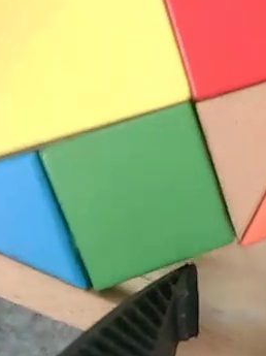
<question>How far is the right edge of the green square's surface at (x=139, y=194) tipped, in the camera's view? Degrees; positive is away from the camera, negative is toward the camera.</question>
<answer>-3</answer>
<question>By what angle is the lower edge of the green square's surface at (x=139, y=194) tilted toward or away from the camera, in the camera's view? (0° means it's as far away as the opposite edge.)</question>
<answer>Away by 11°.</answer>
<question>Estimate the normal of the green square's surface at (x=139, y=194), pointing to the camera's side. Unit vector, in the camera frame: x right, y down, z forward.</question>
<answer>(-0.06, 0.16, -0.99)</answer>
